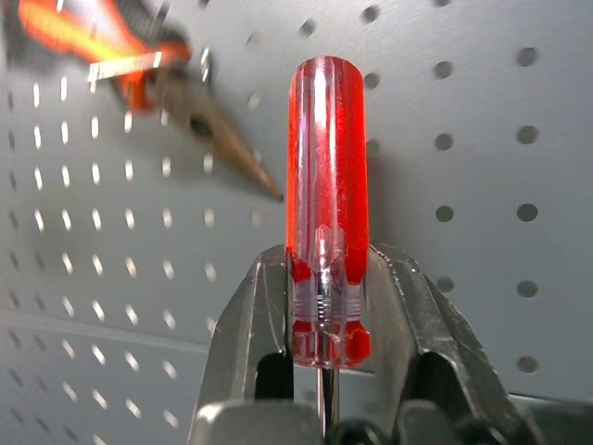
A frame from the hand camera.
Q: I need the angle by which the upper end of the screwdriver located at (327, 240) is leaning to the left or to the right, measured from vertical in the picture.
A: 0°
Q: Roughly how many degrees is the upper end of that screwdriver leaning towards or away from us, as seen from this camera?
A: 10° away
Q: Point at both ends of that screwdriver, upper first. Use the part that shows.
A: (326, 57) and (327, 430)
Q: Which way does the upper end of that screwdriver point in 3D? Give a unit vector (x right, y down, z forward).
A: (0.01, -0.98, 0.19)
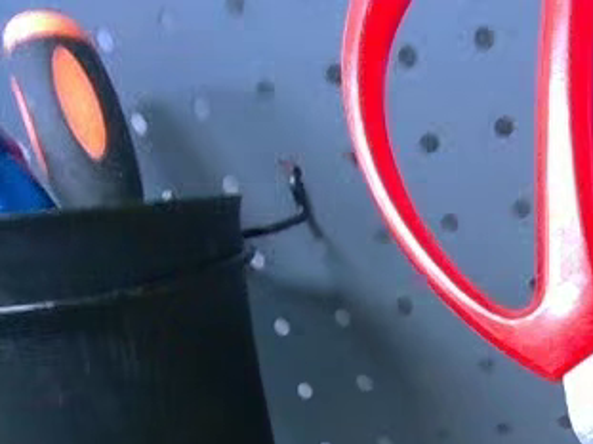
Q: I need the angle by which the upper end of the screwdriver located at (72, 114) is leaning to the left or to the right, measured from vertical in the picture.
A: 18° left
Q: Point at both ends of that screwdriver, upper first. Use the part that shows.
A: (38, 10) and (101, 207)
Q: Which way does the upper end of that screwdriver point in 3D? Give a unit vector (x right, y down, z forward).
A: (-0.17, -0.99, 0.00)
